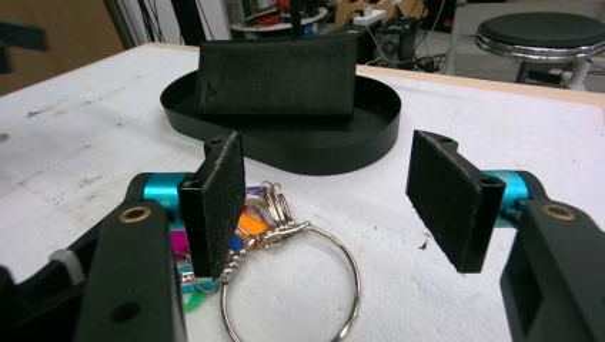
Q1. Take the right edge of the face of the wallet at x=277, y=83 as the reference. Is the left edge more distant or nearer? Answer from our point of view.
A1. More distant.

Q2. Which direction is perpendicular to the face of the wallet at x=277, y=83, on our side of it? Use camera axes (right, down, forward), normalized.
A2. [-0.25, -0.06, -0.97]

